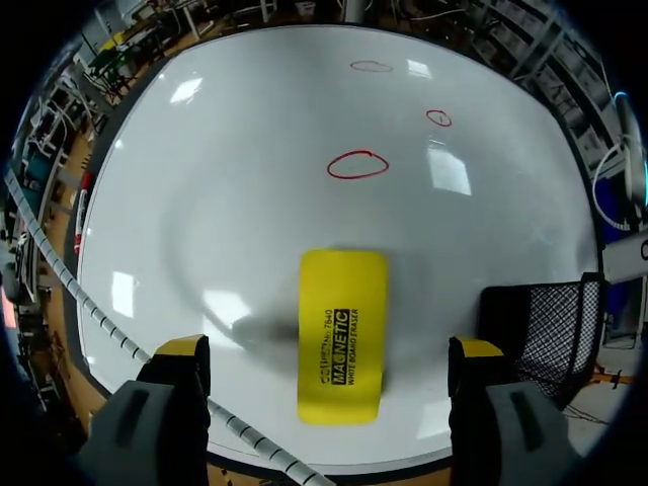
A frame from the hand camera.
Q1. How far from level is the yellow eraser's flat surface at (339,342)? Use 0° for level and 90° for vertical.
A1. 2 degrees

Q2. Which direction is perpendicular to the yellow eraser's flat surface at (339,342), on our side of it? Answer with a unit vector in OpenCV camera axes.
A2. x=-0.03, y=-0.22, z=-0.98

